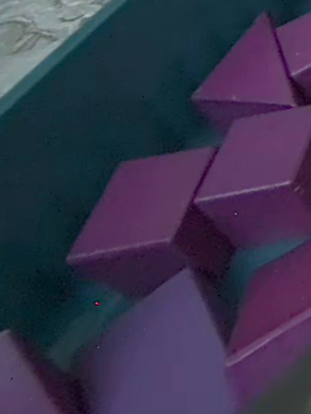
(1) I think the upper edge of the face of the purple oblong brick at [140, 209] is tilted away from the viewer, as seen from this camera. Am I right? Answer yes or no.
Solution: yes
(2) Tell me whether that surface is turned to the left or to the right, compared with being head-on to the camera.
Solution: left
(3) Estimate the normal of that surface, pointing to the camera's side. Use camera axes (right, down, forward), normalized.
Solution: [-0.52, -0.51, -0.68]
